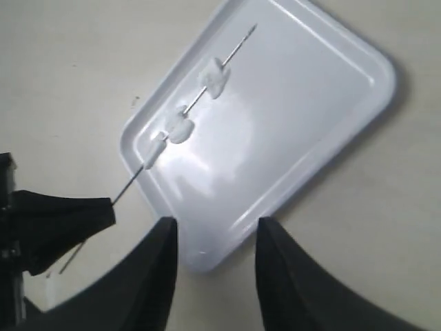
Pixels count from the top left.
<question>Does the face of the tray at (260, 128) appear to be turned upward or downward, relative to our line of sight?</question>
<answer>Up</answer>
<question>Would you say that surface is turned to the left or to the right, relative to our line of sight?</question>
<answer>Left</answer>
